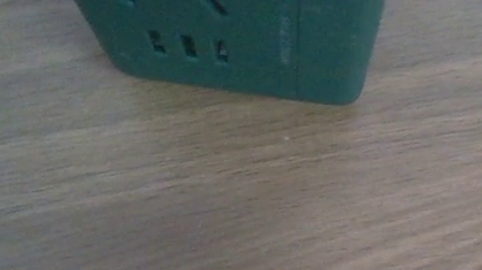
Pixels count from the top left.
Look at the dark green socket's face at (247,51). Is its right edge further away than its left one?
No.

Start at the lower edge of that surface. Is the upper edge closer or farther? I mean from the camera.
Closer.

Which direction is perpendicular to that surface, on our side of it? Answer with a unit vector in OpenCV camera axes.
[-0.15, 0.92, -0.37]

